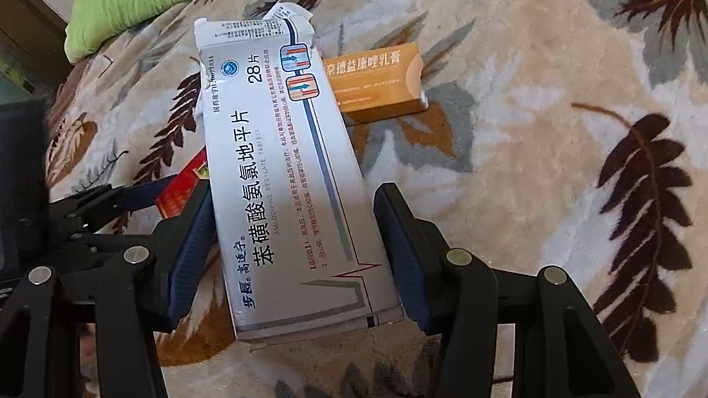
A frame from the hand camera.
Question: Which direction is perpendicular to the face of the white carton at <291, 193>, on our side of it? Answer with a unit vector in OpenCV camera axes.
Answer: [0.17, -0.34, -0.92]

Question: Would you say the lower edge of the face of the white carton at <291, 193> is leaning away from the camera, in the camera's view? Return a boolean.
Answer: False

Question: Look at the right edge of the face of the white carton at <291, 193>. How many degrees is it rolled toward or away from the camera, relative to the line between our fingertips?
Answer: Away by 1°

